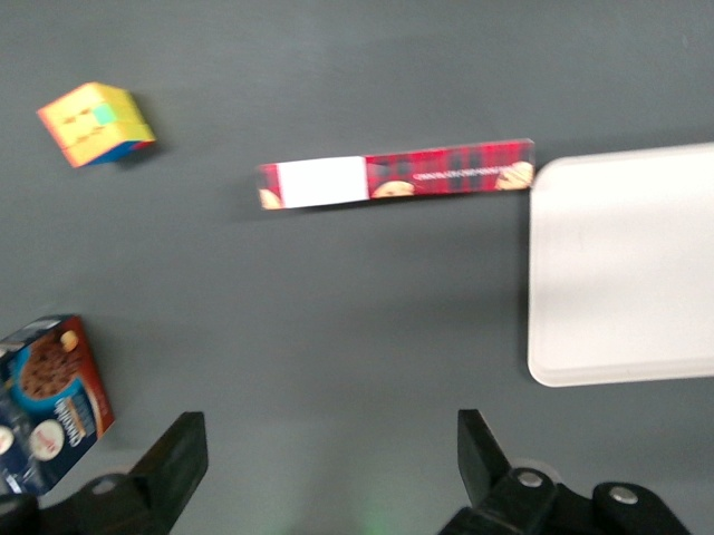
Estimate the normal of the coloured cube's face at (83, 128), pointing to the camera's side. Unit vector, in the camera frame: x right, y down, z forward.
[-0.05, 0.32, -0.95]
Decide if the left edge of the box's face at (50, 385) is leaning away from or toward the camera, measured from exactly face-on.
toward the camera
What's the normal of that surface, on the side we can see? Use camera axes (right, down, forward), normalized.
[0.98, -0.07, -0.17]
